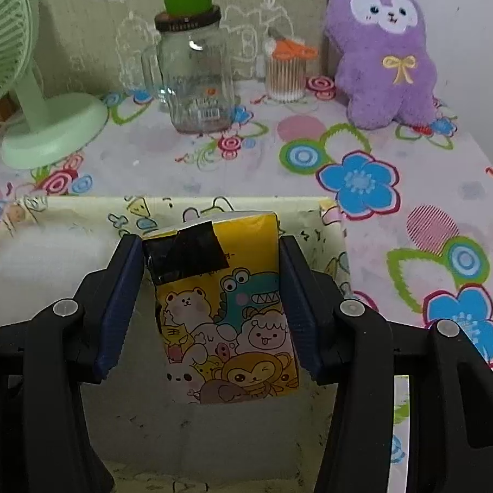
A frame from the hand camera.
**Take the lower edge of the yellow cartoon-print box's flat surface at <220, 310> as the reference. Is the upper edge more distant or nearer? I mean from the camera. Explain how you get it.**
Normal (right, down, forward): (-0.06, 0.15, -0.99)
Result: nearer

